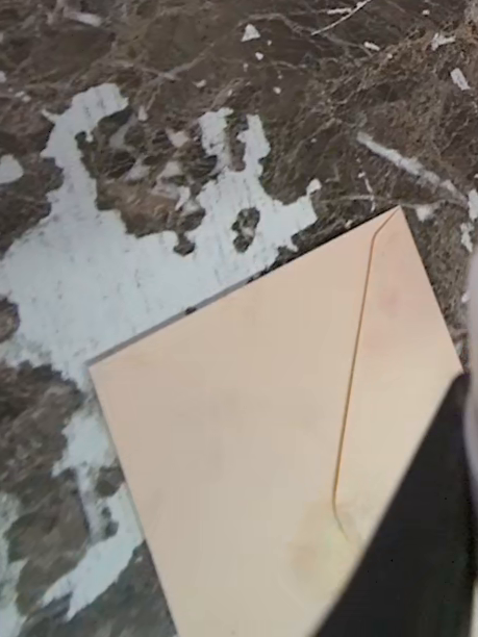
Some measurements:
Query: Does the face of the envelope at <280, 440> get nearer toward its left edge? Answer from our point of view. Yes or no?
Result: Yes.
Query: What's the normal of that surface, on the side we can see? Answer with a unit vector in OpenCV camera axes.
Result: (0.25, -0.03, -0.97)
